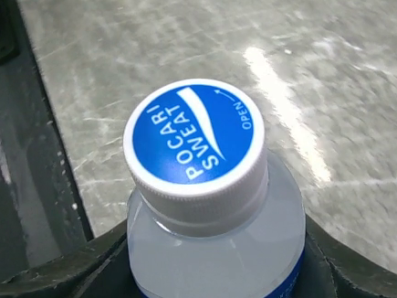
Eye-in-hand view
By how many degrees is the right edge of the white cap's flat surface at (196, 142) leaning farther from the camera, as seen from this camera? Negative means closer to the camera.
-9
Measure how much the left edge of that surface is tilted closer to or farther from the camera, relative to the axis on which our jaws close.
farther from the camera by 2 degrees
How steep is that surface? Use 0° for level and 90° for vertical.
16 degrees
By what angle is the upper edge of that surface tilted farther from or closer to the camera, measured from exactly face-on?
farther from the camera by 33 degrees
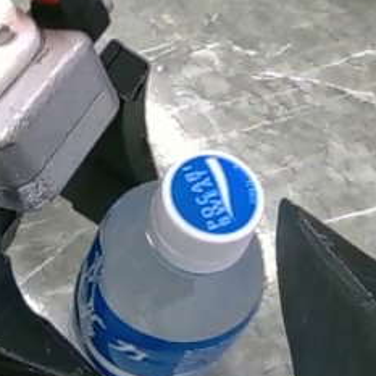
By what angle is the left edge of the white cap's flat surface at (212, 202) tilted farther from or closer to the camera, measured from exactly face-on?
closer to the camera by 15 degrees
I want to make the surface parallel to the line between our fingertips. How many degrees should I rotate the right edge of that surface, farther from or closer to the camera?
turn it closer to the camera by 10 degrees
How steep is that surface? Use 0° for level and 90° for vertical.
20 degrees
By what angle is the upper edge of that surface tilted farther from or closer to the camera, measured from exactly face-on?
farther from the camera by 22 degrees
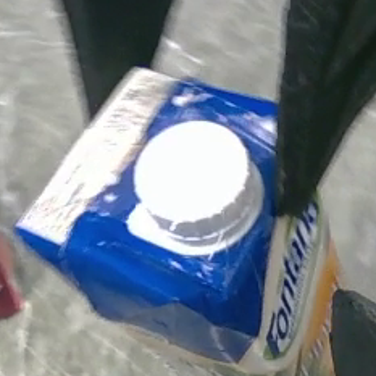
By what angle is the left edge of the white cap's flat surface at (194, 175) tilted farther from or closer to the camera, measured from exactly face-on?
farther from the camera by 14 degrees
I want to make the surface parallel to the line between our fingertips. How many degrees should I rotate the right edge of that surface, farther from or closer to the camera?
turn it farther from the camera by 14 degrees
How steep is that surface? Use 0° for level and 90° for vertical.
12 degrees
